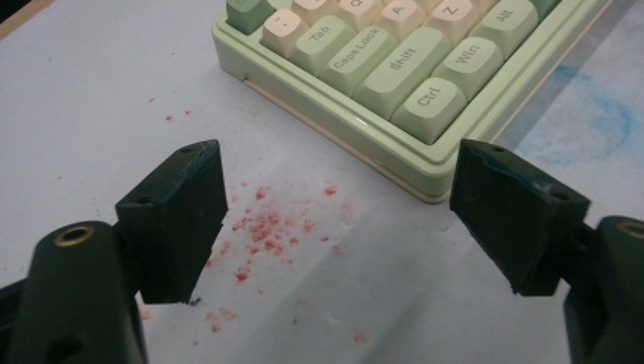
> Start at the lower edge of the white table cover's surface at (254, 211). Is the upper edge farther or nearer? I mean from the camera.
farther
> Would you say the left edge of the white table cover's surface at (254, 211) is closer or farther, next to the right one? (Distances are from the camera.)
farther
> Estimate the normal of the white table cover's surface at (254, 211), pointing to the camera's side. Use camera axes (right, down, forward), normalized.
[-0.23, -0.45, -0.86]
